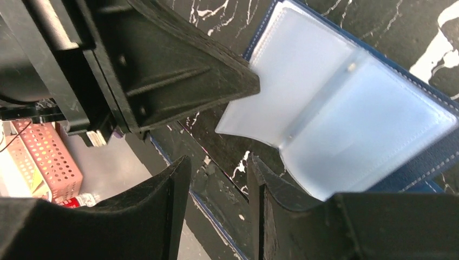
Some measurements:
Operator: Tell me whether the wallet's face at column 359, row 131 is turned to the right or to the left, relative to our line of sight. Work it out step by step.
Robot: Normal (right, down, forward): [-0.64, 0.12, -0.76]
Result: left
